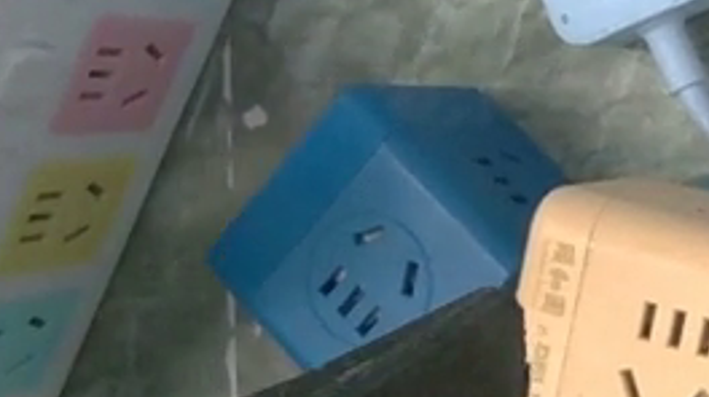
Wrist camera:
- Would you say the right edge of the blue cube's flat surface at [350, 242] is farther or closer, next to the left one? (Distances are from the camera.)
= closer
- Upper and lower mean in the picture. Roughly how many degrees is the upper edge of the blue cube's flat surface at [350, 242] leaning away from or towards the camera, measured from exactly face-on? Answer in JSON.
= {"direction": "towards", "degrees": 6}
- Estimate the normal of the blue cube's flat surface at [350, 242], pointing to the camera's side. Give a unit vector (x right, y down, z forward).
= (-0.57, 0.05, -0.82)
